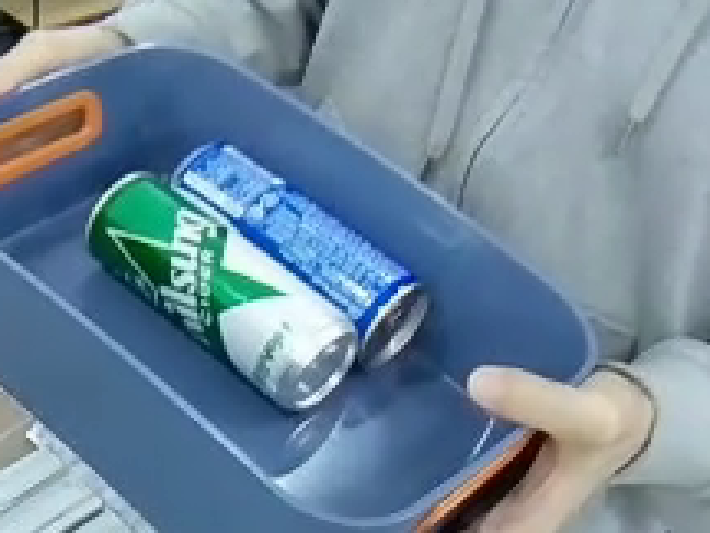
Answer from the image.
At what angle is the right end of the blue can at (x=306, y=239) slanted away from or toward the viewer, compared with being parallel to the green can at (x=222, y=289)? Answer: 1 degree away from the viewer
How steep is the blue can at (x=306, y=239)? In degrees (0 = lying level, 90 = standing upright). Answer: 3 degrees
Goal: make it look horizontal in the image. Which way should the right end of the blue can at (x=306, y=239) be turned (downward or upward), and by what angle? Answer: Turn it 37 degrees upward
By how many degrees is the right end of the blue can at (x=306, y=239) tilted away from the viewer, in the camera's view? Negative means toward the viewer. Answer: -22
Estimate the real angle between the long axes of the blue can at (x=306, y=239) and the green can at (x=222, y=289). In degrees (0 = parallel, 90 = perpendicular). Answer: 2 degrees
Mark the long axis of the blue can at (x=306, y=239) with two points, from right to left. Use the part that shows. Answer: (x=421, y=329) and (x=187, y=153)
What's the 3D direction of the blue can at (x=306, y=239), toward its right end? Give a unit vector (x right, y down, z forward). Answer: [0.75, 0.58, -0.33]
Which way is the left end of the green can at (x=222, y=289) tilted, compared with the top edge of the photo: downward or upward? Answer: Upward
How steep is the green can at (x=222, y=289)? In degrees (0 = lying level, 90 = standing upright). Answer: 1 degree
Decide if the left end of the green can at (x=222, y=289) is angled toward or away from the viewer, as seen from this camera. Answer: Away from the viewer
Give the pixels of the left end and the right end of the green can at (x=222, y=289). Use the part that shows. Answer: (x=99, y=201) and (x=341, y=382)
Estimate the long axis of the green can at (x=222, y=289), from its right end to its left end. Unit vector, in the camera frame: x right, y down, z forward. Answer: [-0.76, -0.56, 0.34]
